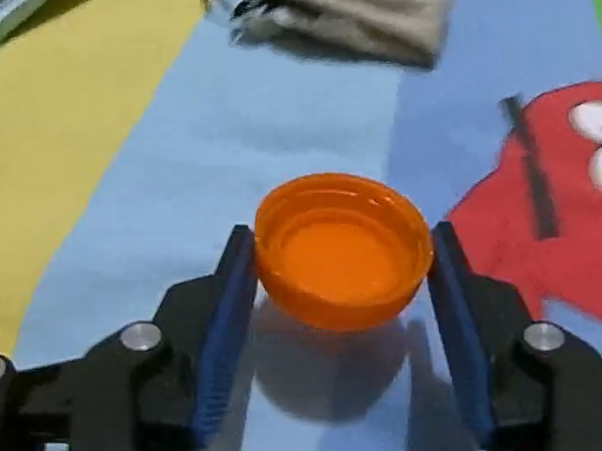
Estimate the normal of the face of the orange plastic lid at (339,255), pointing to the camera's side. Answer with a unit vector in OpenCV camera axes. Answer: x=-0.02, y=-0.69, z=-0.72
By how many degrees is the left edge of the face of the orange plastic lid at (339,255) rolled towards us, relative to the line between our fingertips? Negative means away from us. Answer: 1
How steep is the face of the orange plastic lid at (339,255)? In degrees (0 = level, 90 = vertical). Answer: 12°.
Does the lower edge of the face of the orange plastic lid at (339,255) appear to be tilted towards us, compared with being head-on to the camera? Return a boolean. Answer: True
